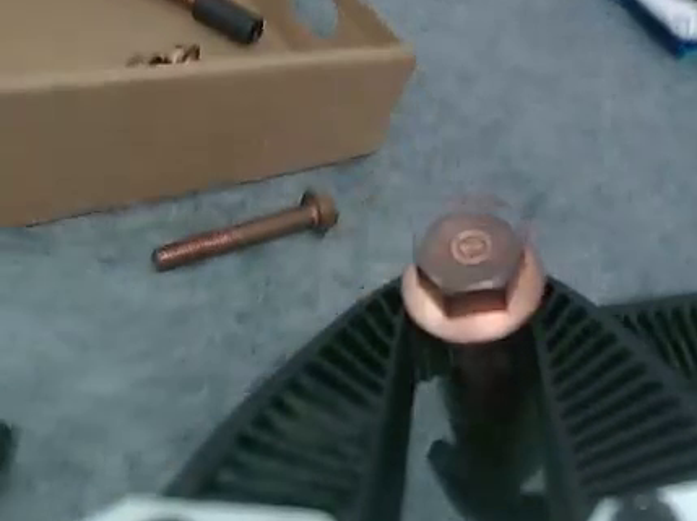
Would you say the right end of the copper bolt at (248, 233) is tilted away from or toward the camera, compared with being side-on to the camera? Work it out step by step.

Ends: right (336, 207); left (153, 262)
Axis, left to right (right, down, forward): x=0.85, y=-0.30, z=0.43
Result: away from the camera

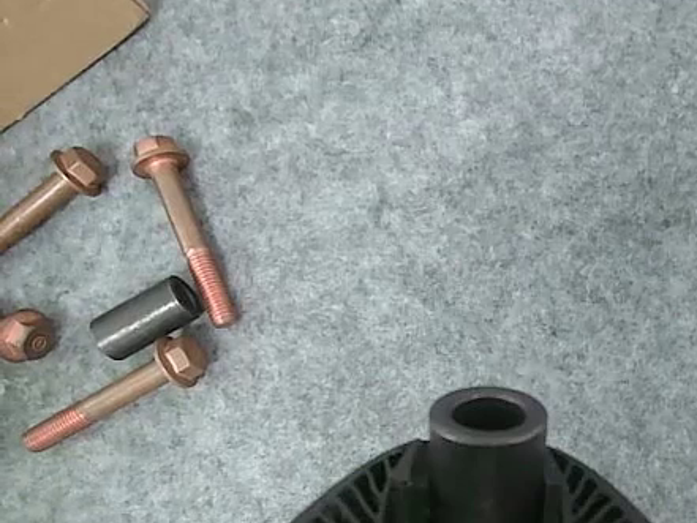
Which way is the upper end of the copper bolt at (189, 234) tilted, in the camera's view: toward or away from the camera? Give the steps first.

Ends: upper (148, 136); lower (228, 325)
Axis, lower to upper (right, down, forward): x=-0.37, y=-0.89, z=0.26
Result: away from the camera

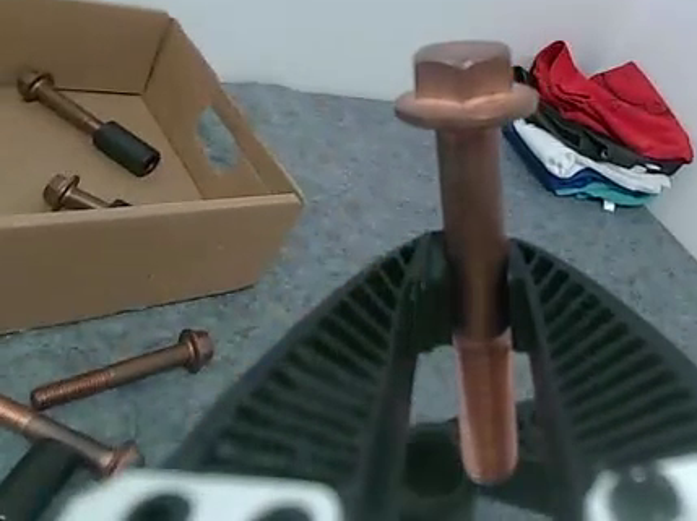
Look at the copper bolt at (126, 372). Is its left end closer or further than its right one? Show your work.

Ends: left (31, 401); right (213, 345)
Axis, right to left (right, down, forward): x=-0.77, y=0.18, z=-0.61
Result: closer

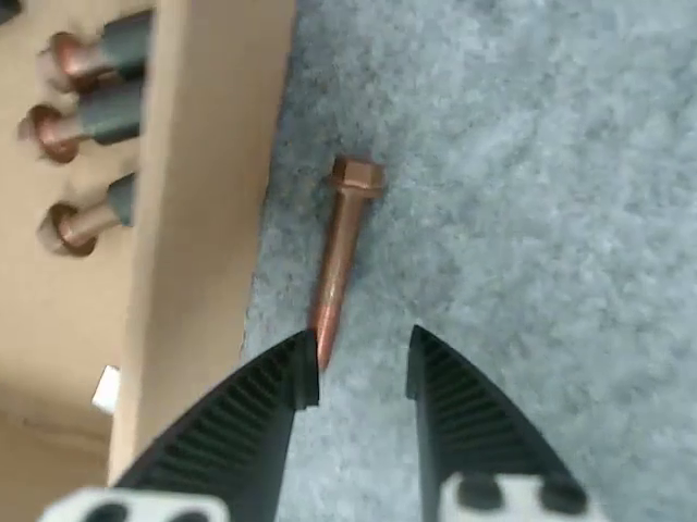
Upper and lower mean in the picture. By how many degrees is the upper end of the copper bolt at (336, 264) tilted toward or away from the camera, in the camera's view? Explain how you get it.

Ends: upper (358, 160); lower (314, 367)
Axis, lower to upper (right, down, forward): x=0.20, y=-0.92, z=-0.33
Result: 21 degrees toward the camera

